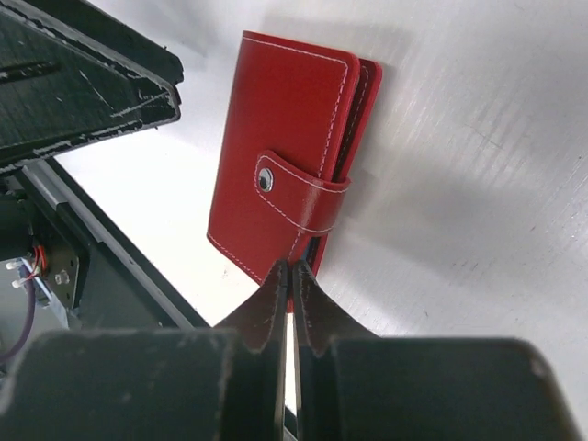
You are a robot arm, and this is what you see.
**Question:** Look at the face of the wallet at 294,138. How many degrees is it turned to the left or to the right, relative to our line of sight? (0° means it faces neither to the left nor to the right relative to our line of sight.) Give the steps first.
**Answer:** Normal (right, down, forward): x=-0.72, y=0.12, z=-0.68
Result: 46° to the left.

